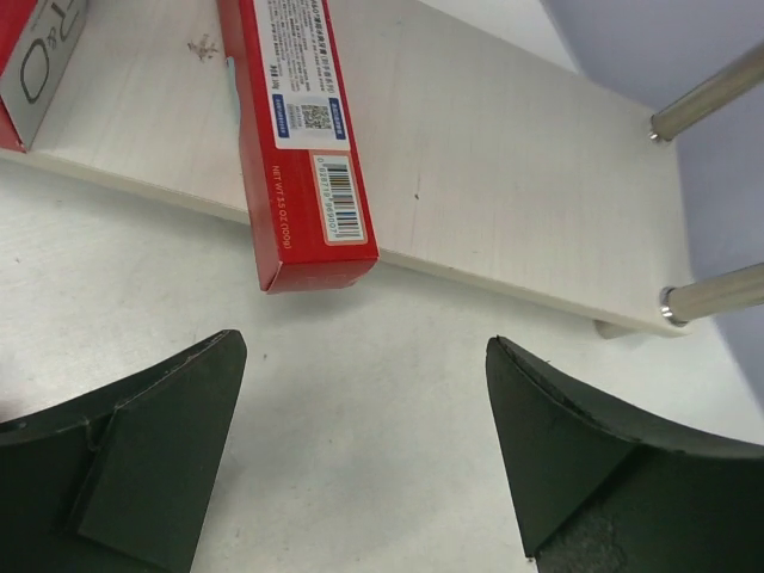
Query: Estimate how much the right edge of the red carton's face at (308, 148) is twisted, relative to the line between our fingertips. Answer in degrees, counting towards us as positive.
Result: -20
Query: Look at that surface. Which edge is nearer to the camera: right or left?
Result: The left edge
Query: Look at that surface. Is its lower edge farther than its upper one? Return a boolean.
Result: False
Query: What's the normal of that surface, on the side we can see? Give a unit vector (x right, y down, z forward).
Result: x=0.34, y=-0.30, z=-0.89
